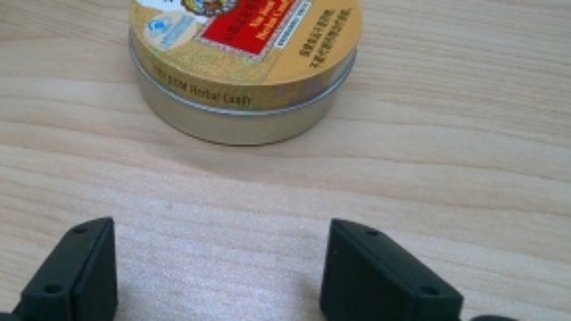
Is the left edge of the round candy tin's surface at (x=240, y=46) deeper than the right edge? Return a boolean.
false
